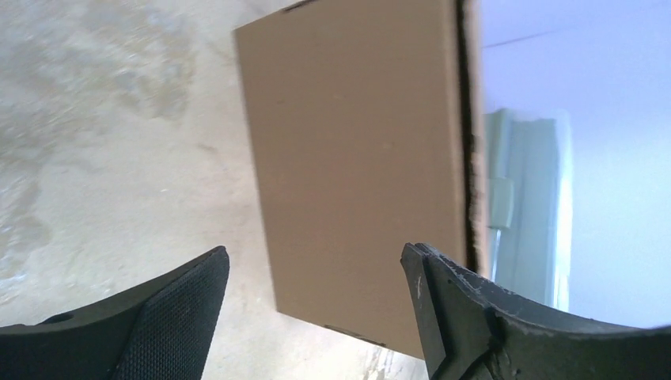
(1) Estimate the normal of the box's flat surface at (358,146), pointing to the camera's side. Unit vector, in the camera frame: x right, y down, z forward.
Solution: (-0.60, 0.20, -0.78)
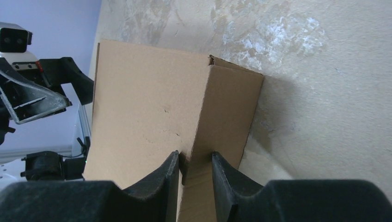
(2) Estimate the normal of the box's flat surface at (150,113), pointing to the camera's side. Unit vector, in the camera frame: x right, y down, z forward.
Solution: (-0.76, -0.04, -0.65)
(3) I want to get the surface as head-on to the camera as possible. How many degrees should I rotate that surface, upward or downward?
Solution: Turn it 4 degrees downward.
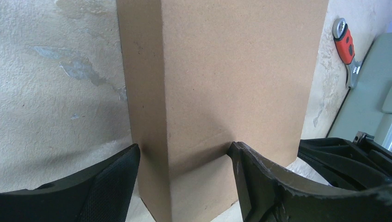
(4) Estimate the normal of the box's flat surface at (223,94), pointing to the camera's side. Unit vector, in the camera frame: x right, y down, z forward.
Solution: (0.60, 0.27, -0.75)
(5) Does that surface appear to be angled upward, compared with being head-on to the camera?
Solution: Nope.
